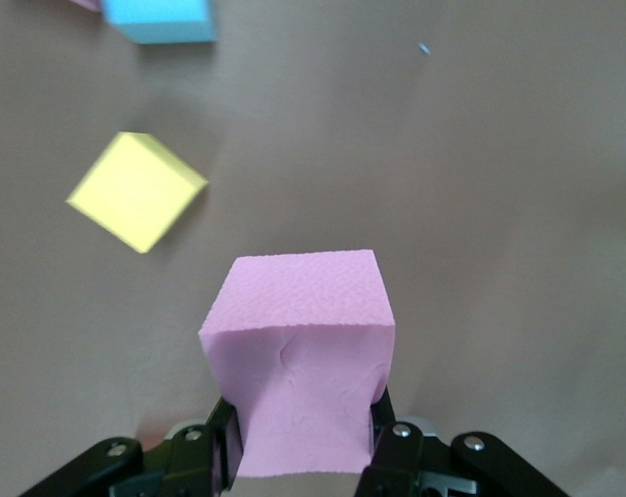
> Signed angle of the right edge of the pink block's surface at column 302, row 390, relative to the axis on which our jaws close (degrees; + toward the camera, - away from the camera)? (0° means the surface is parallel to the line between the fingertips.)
-1
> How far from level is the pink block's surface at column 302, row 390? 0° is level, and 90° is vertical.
10 degrees
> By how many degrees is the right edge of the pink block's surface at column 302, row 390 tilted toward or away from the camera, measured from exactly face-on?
Toward by 2 degrees
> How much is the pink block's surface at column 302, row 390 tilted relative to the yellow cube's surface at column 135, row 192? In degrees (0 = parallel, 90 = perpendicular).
10 degrees
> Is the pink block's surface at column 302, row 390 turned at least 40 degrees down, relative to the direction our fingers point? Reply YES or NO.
NO
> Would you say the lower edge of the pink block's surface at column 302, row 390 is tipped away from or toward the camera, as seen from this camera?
Away
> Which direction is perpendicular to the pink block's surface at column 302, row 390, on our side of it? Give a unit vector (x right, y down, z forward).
(-0.02, 0.38, -0.92)
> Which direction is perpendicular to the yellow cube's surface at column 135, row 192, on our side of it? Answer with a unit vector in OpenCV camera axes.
(0.11, 0.27, -0.96)
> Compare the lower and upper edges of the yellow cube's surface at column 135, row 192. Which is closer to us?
Upper
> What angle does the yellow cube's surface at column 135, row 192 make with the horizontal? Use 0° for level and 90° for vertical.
0 degrees
